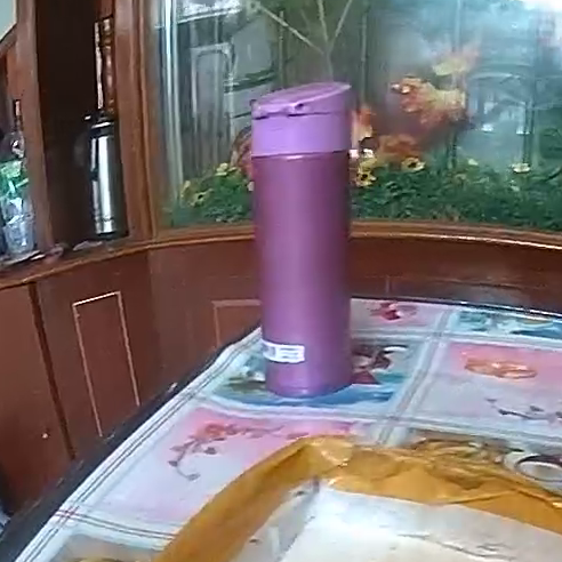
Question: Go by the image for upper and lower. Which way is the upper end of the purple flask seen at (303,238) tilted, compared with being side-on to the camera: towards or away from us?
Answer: towards

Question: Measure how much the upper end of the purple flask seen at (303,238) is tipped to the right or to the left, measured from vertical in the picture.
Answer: 3° left

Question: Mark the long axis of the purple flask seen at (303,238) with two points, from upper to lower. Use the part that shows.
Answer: (297,84) and (312,396)

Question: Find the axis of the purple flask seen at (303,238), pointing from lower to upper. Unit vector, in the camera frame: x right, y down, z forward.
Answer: x=-0.09, y=-0.97, z=-0.22

